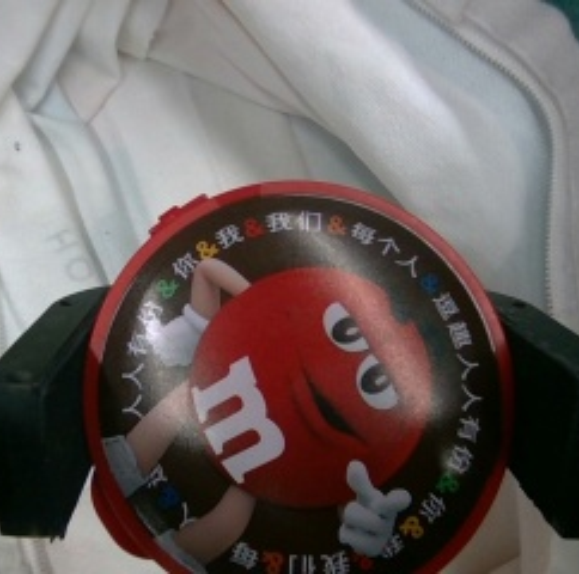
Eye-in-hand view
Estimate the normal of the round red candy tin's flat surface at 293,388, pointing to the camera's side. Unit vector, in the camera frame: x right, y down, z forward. (0.08, -0.07, -0.99)
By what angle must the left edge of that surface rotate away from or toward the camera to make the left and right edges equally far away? turn it 5° away from the camera
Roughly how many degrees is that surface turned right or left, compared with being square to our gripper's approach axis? 1° left
